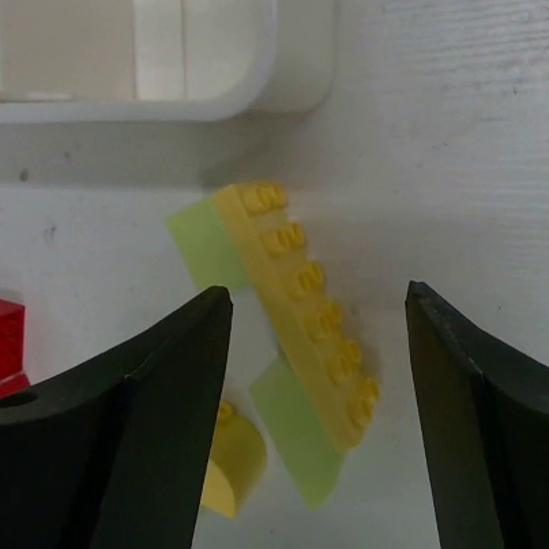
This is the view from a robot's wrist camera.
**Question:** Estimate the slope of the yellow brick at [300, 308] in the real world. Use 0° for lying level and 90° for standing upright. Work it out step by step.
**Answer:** Ends: upper [239, 181]; lower [364, 441]
Axis, lower to upper (right, down, forward): [-0.44, -0.90, -0.05]
Up: [-0.35, 0.23, -0.91]
Result: 0°.

